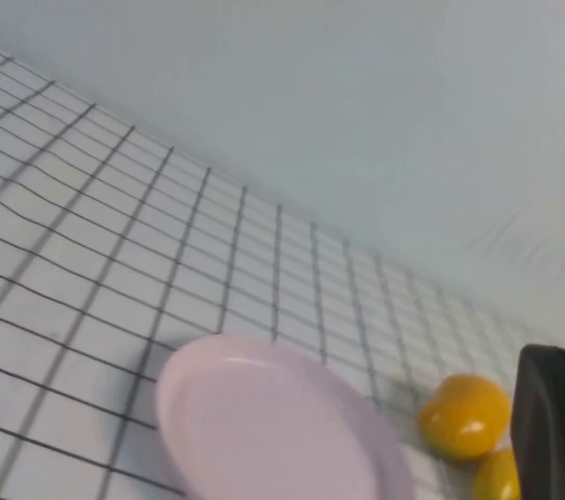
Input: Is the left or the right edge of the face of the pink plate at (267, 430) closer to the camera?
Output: Left
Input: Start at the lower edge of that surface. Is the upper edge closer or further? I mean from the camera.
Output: Further
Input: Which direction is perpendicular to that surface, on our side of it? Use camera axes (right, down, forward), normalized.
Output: [0.48, -0.77, -0.42]
